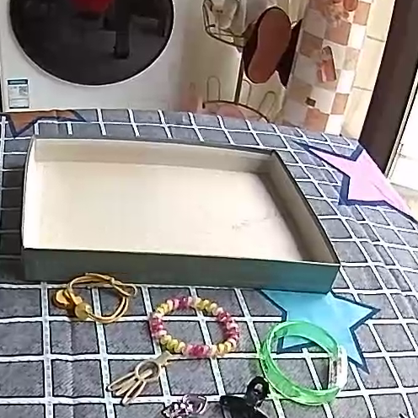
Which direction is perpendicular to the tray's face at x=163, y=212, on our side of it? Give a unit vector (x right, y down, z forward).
x=0.19, y=-0.82, z=-0.54

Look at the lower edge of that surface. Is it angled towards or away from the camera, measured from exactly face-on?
Towards

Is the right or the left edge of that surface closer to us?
Left

